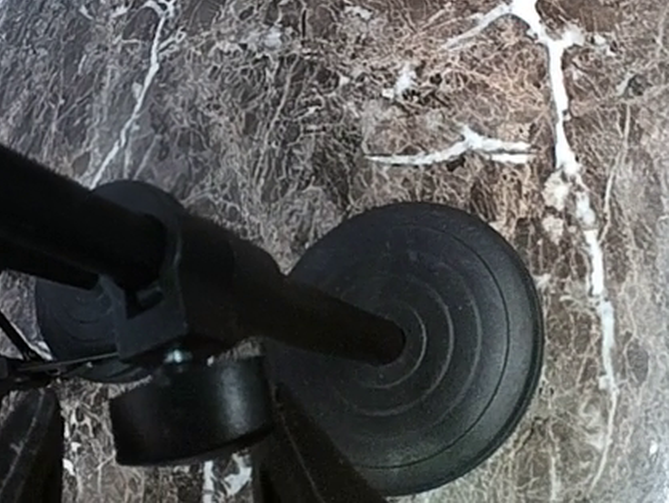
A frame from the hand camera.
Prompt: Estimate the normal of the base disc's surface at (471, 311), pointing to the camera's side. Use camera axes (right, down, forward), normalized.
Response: [-0.36, -0.23, -0.90]

